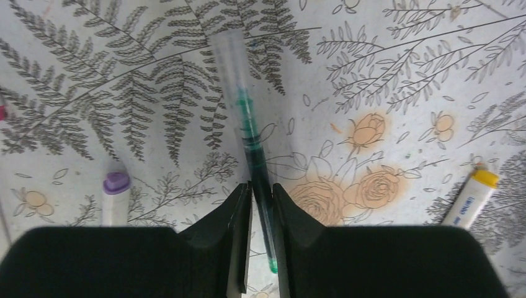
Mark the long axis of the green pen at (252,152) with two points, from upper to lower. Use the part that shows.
(225,31) and (279,272)

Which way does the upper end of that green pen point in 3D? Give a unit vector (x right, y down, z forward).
(-0.19, -0.92, -0.35)

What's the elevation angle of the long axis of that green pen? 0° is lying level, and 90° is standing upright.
2°

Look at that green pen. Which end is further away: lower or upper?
Lower

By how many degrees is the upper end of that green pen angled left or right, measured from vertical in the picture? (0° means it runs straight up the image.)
Left by 13°

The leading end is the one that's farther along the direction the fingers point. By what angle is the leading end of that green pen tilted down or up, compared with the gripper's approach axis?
Up by 61°

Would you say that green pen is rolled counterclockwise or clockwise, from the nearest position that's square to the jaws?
Counterclockwise

